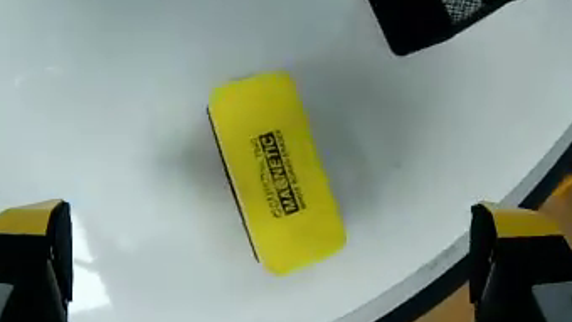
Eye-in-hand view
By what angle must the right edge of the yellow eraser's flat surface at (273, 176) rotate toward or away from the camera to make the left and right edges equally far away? Turn it 13 degrees toward the camera
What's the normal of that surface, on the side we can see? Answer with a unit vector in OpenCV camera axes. x=0.25, y=-0.06, z=-0.97
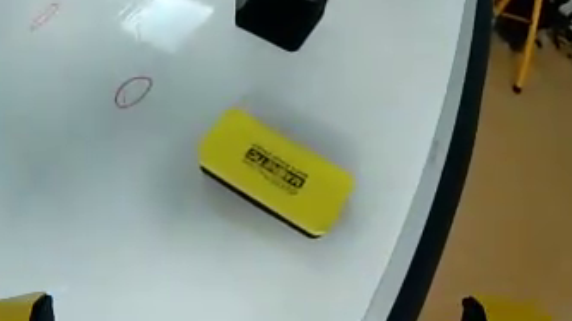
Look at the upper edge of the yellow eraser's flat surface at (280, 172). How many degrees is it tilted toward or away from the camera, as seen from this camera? 19 degrees away
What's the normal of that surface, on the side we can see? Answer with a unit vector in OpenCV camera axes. x=0.12, y=-0.36, z=-0.93
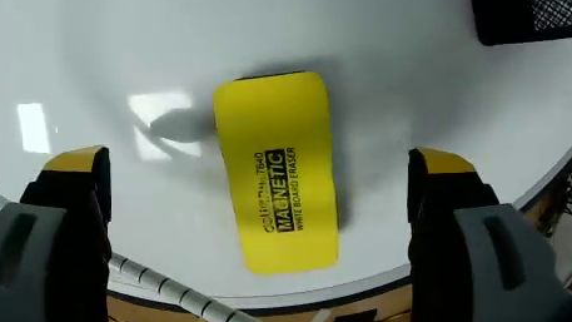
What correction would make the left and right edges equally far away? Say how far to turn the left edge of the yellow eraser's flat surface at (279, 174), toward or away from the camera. Turn it 1 degree toward the camera
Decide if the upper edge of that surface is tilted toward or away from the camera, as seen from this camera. Toward
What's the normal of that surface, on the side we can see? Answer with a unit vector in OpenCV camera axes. x=0.01, y=0.35, z=-0.94
